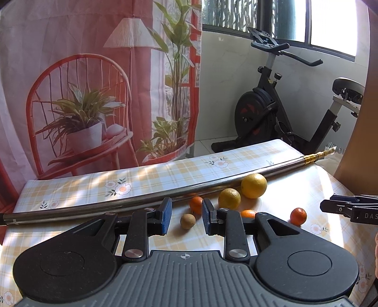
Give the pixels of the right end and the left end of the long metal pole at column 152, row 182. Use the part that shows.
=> column 306, row 148 and column 0, row 207
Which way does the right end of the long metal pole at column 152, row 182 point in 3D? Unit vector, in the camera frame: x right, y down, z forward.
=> [0.93, -0.16, 0.33]
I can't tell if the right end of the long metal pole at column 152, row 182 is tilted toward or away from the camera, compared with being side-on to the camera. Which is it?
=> Away from the camera.
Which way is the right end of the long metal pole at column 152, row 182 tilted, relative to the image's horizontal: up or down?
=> Up.
